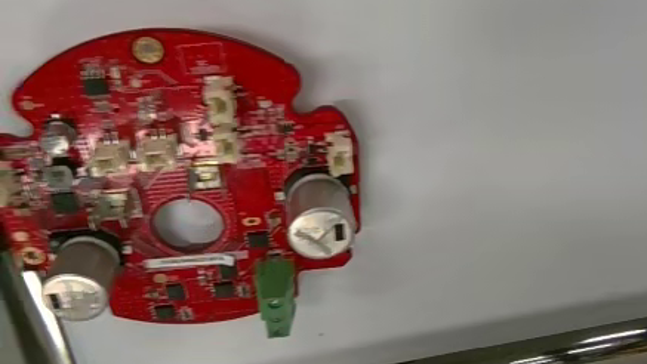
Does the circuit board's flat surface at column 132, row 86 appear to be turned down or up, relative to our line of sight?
down
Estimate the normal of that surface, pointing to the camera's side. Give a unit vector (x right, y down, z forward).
[0.10, 0.57, -0.81]
